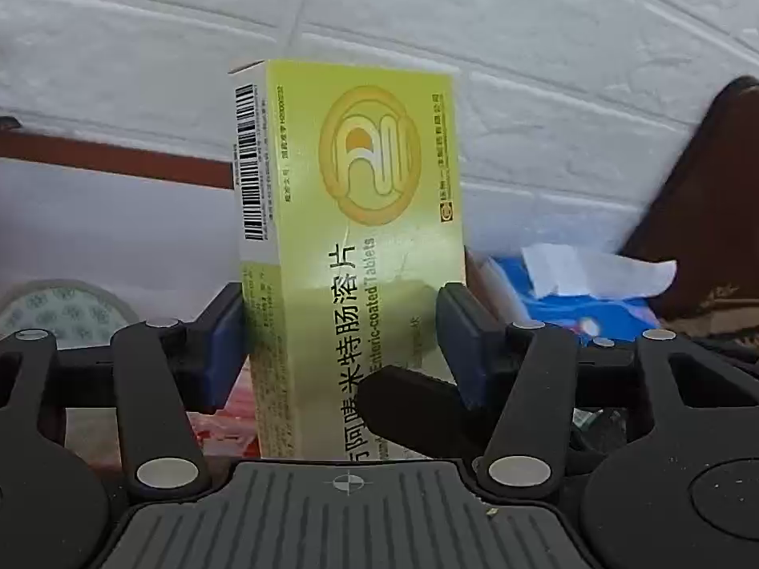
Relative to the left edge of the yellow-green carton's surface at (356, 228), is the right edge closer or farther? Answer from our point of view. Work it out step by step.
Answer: Normal (right, down, forward): [0.58, 0.13, -0.80]
Result: farther
